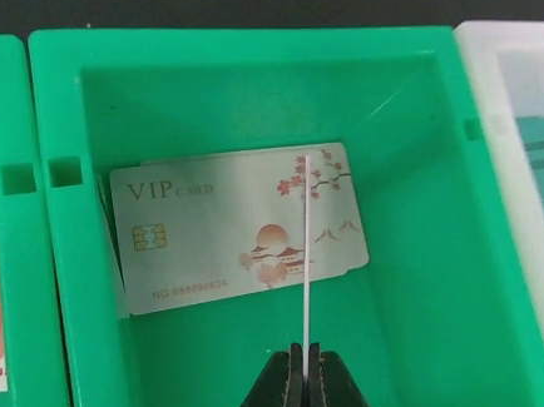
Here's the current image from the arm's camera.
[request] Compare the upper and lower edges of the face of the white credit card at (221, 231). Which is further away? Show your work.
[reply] Normal (right, down, forward): (0.27, -0.22, -0.94)
Result: the upper edge
